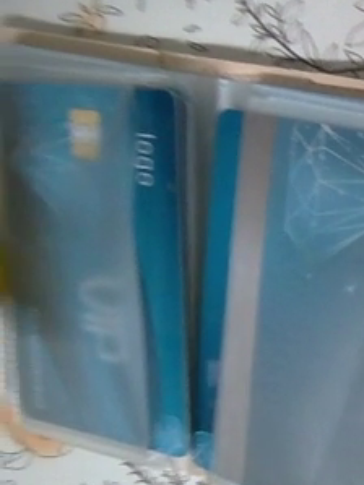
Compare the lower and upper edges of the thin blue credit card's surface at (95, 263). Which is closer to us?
Upper.
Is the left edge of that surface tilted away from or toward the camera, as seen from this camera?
Away.
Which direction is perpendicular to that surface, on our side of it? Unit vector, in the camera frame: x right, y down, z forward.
x=-0.71, y=0.13, z=-0.69
